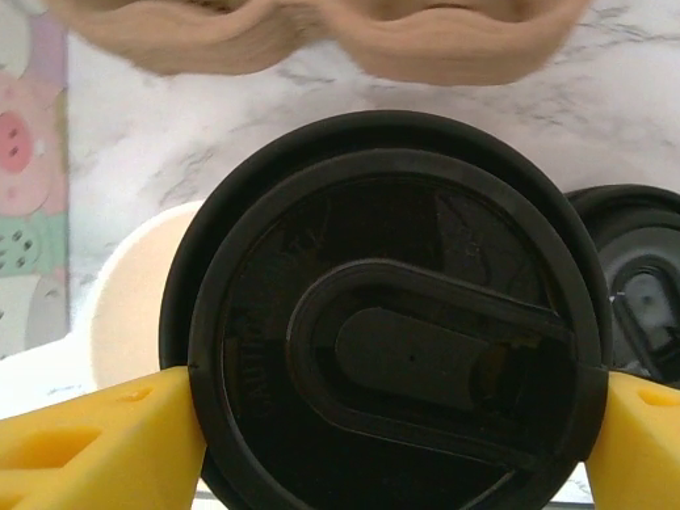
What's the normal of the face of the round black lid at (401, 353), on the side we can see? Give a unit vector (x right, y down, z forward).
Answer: x=-0.12, y=0.08, z=-0.99
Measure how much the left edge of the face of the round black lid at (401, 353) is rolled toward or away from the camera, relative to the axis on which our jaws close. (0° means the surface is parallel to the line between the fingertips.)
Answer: Away from the camera by 1 degree
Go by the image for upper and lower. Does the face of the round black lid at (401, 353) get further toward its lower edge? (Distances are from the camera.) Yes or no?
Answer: Yes
